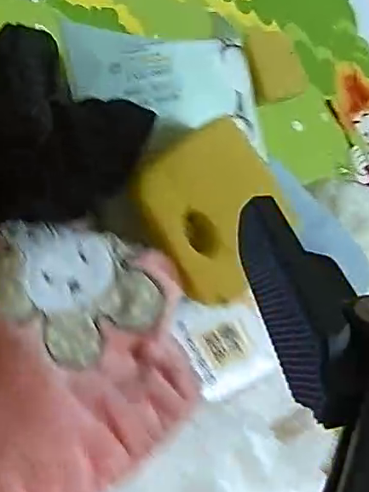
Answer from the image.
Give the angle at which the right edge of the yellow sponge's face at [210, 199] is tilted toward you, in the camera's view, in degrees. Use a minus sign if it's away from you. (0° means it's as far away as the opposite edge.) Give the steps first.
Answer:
Normal (right, down, forward): [0.46, 0.13, -0.88]
Result: -30
